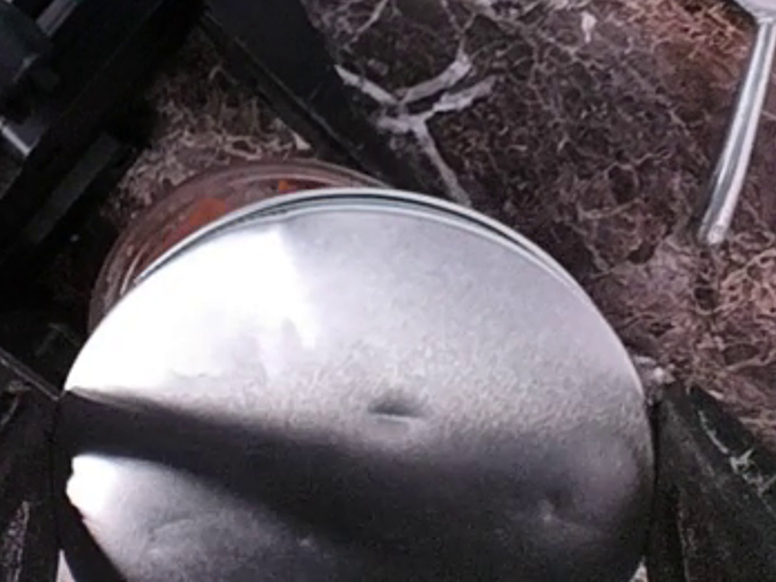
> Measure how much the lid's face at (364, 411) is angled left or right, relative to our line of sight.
1 degree right
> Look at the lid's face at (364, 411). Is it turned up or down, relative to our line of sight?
Down
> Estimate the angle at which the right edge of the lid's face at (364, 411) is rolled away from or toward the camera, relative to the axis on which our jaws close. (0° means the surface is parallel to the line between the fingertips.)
0 degrees
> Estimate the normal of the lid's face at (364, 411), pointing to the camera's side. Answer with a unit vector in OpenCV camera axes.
[0.05, 0.08, -1.00]
